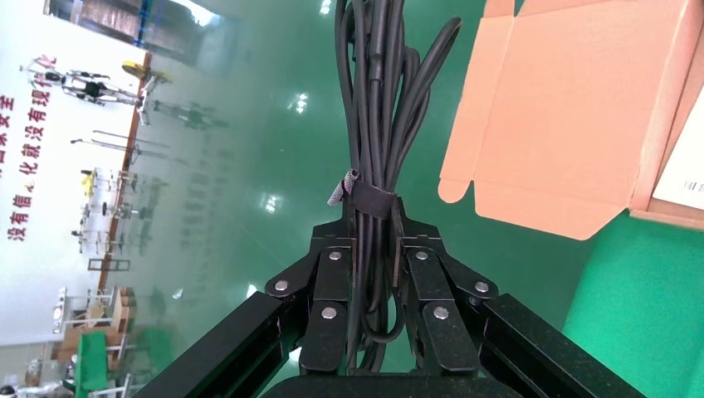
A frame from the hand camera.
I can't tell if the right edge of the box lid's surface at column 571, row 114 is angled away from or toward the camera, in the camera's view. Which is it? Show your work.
Normal (right, down, forward): (-0.71, -0.12, -0.69)
Result: toward
